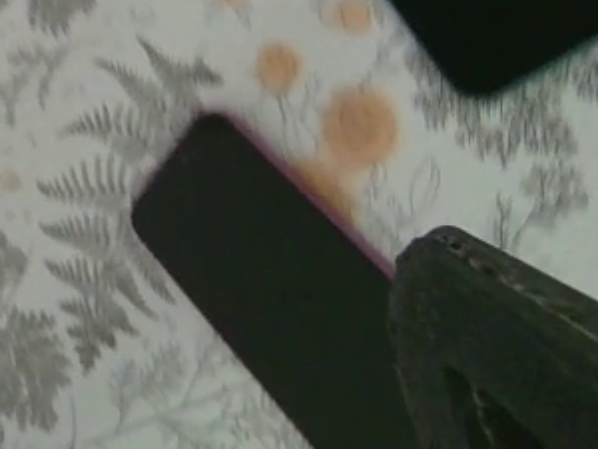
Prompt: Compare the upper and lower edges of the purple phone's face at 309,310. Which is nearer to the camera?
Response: Upper

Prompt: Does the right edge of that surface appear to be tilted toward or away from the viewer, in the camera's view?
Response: Toward

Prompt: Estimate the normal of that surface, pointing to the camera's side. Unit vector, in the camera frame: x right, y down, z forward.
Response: [-0.38, 0.12, -0.92]

